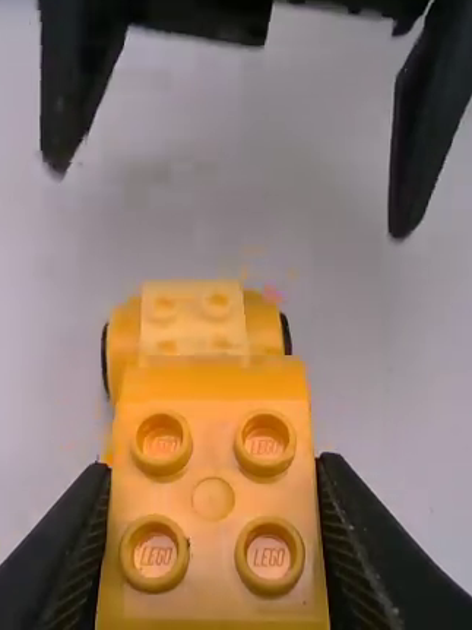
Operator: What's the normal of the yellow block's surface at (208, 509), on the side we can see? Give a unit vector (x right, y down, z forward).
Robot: (0.01, -0.57, -0.82)
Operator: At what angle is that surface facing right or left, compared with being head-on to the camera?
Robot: 2 degrees left
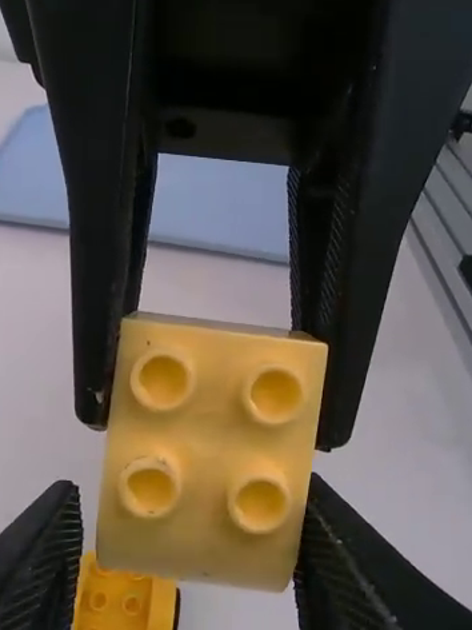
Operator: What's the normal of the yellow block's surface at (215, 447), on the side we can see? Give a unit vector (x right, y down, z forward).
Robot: (0.06, 0.07, -1.00)
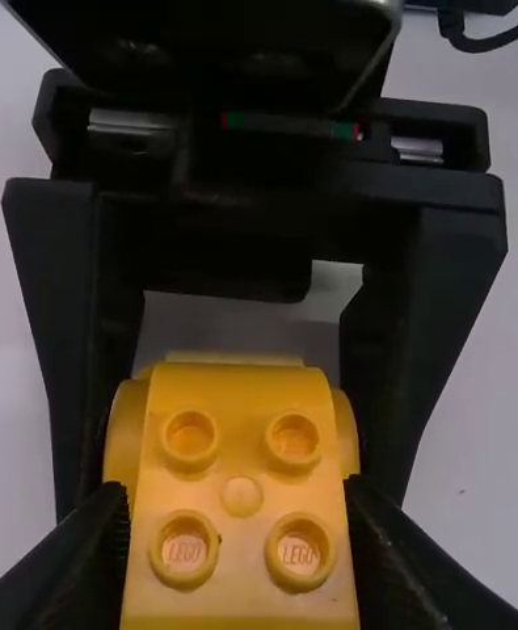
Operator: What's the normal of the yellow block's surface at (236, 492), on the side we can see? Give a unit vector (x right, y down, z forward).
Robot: (0.10, -0.51, -0.85)
